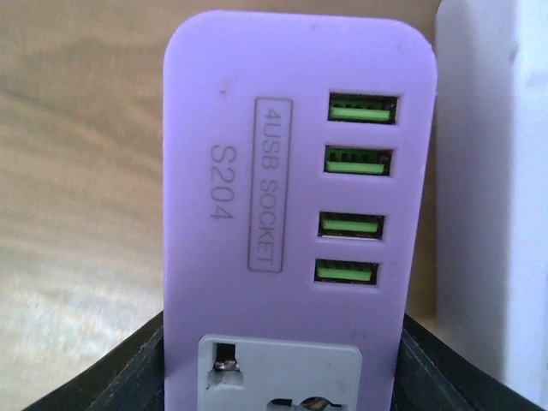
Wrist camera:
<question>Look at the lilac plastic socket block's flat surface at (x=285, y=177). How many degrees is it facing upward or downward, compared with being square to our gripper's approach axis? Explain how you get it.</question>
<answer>Normal (right, down, forward): [-0.05, 0.18, -0.98]
Fingers: [0.00, -0.44, 0.90]
Result: 16 deg up</answer>
